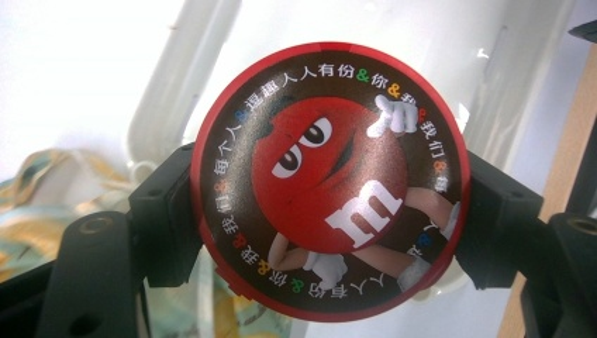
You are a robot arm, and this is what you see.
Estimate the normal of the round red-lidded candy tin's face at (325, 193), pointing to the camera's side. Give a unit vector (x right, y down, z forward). x=-0.01, y=0.07, z=-1.00
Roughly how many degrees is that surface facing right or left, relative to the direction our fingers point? 1° left
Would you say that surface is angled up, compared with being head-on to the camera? no
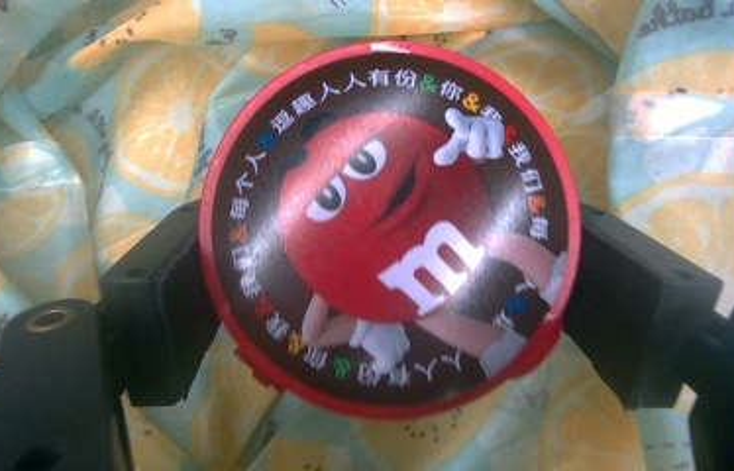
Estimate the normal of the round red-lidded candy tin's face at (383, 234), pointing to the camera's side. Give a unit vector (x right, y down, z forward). x=0.00, y=-0.09, z=-1.00
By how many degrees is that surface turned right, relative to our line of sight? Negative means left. 2
